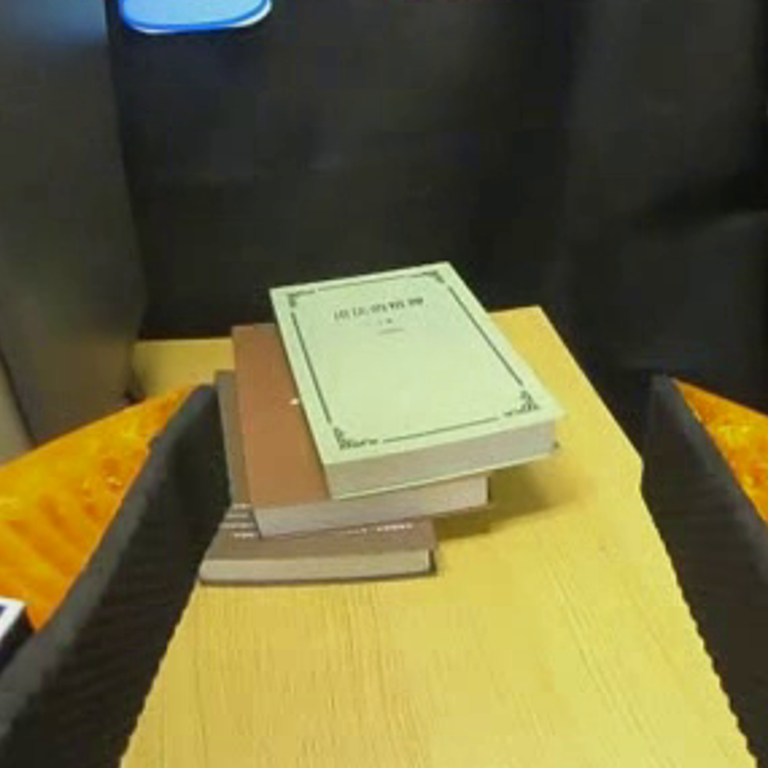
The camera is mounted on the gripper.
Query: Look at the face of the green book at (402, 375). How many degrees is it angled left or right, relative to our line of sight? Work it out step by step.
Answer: Normal (right, down, forward): (-0.10, -0.81, -0.58)
Result: Left by 9 degrees.
